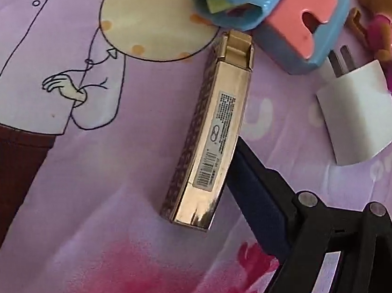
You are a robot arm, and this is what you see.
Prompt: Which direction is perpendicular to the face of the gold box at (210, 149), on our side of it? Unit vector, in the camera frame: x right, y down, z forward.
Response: x=0.29, y=-0.05, z=-0.95

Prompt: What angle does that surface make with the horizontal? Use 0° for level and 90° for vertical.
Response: 3°

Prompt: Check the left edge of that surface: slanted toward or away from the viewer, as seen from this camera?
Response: toward

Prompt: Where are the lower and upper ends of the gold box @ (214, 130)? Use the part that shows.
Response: (181, 225) and (237, 32)

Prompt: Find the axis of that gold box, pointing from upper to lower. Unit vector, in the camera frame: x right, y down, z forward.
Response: x=-0.29, y=0.95, z=-0.14

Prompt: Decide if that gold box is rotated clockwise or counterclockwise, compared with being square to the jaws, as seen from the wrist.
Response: CW

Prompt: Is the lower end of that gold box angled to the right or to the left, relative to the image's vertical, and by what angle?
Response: left by 16°

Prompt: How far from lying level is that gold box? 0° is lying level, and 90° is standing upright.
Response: 3°

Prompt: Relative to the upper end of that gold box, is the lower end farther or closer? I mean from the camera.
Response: closer

